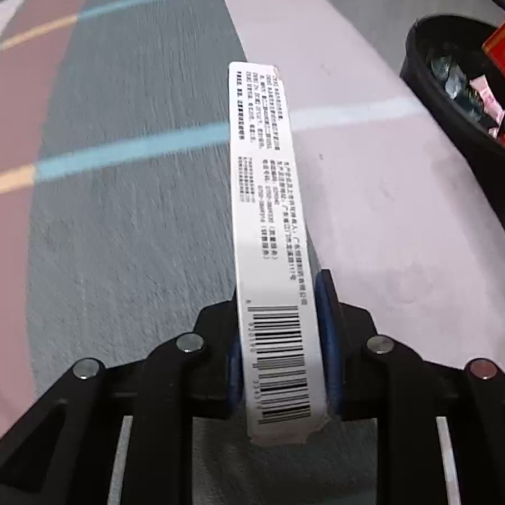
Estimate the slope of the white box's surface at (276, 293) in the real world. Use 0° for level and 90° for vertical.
13 degrees
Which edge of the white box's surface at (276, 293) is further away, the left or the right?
the right edge
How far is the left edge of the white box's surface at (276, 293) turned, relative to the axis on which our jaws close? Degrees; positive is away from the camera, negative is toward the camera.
-15
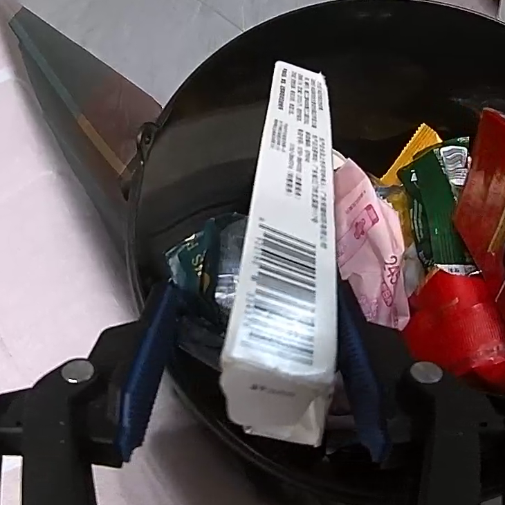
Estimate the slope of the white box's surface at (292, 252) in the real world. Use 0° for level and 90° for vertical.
28 degrees
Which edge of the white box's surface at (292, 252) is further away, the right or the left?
the right edge
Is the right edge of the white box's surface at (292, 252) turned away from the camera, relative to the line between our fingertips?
yes
